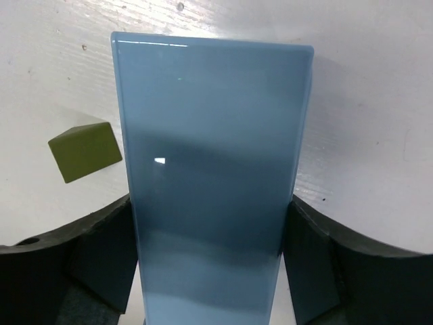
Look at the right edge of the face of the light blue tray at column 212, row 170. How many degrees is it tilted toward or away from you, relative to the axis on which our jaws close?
0°

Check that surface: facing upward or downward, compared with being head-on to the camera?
down

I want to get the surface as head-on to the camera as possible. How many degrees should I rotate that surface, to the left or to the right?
turn it right by 2°

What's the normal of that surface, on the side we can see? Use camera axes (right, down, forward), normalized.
(-0.02, 0.40, -0.92)

